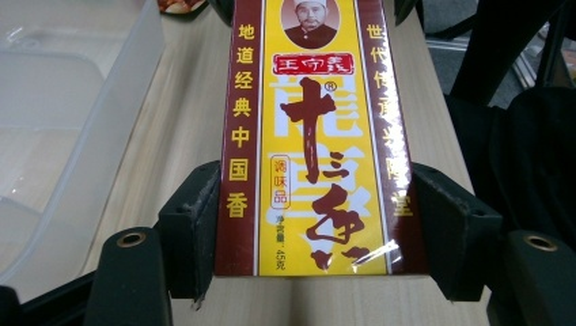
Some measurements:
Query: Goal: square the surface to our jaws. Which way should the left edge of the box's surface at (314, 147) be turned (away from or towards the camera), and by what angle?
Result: turn it 1 degree away from the camera
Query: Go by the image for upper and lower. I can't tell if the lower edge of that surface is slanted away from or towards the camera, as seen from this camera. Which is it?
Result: towards the camera
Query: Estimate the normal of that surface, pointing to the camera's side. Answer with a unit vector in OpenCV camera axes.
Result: (0.01, -0.34, -0.94)
